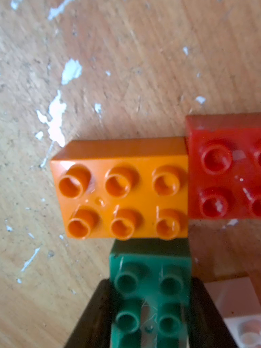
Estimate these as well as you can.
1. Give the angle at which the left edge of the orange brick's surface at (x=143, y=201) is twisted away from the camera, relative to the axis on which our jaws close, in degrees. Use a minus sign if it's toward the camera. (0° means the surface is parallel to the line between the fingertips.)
4
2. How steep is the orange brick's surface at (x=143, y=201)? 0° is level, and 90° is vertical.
5°
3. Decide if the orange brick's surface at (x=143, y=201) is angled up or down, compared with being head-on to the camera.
down
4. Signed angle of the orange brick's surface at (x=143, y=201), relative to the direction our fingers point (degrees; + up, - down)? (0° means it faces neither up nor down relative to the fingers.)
8
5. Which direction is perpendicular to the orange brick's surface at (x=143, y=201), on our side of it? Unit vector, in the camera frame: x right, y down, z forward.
(-0.15, 0.36, -0.92)
